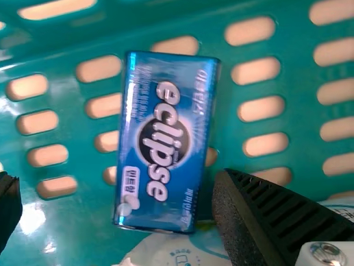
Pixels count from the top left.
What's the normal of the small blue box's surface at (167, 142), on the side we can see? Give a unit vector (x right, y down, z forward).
x=0.05, y=0.16, z=-0.99
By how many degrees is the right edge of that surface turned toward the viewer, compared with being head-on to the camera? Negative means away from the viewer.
-1
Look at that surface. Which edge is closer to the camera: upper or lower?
the upper edge
